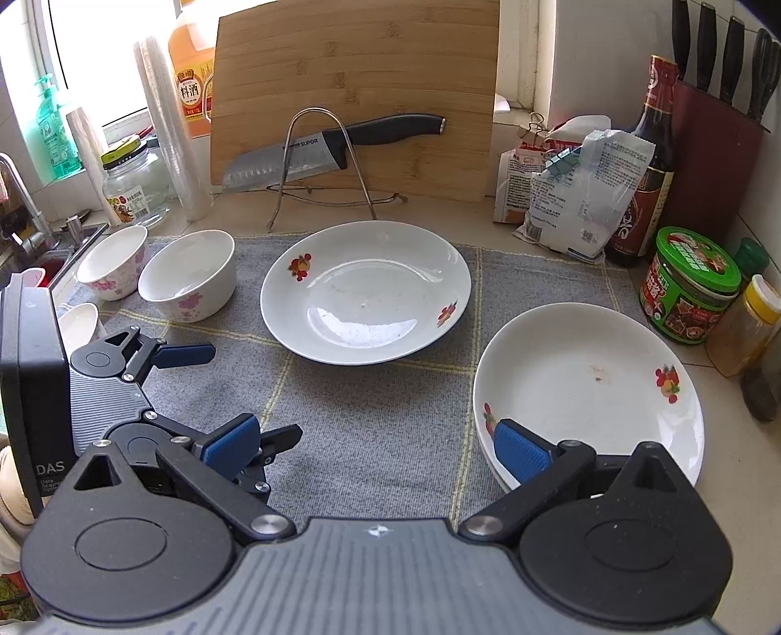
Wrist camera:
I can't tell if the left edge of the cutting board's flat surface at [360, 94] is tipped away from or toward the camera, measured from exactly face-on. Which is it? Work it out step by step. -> Normal (right, down, forward): x=-0.29, y=0.40, z=-0.87
Result: Away from the camera.
